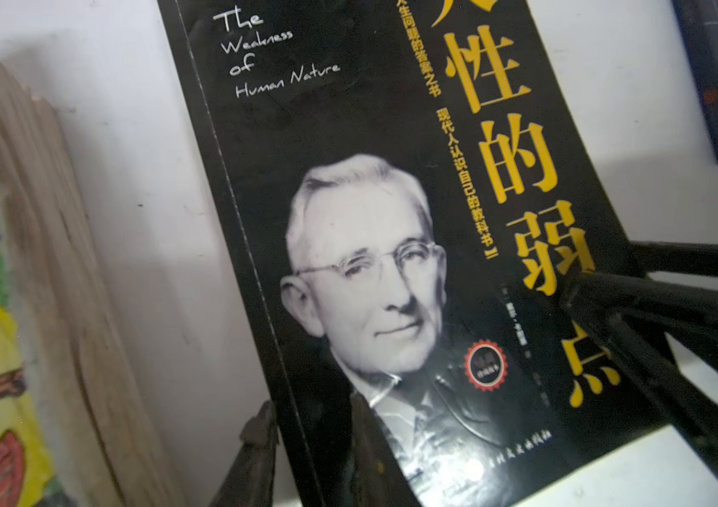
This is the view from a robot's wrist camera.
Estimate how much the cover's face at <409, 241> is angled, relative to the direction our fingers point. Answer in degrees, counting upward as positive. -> 35
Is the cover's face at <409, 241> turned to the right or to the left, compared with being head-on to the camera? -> To the right.
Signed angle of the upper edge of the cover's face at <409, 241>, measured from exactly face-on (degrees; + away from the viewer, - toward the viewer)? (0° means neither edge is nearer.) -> 11
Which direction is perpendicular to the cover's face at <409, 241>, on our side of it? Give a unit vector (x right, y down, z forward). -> x=0.26, y=-0.13, z=-0.96
